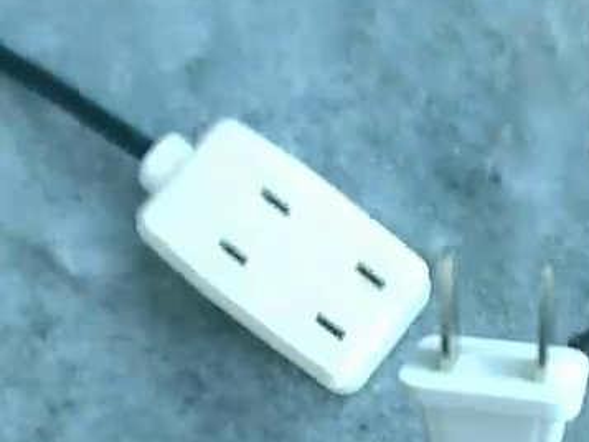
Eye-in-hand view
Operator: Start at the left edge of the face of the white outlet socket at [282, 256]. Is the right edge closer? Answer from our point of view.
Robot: Yes.
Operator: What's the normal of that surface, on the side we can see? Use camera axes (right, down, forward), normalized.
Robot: (-0.17, -0.25, -0.95)
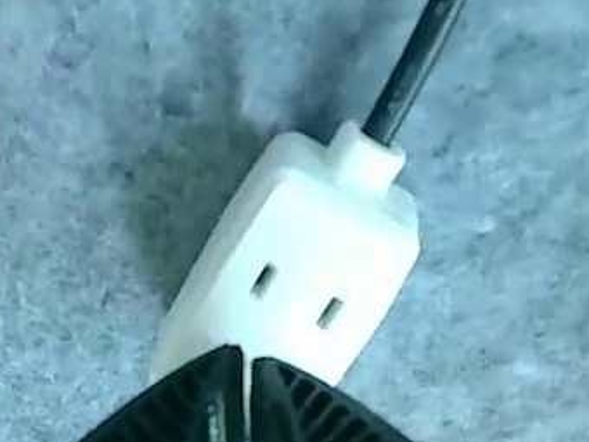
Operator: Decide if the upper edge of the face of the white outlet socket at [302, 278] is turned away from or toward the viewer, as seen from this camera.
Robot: Toward the viewer.
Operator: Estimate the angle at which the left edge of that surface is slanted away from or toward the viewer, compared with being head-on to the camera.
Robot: Away from the viewer by 3°.
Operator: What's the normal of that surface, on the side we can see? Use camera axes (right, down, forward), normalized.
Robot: (-0.05, 0.40, -0.92)
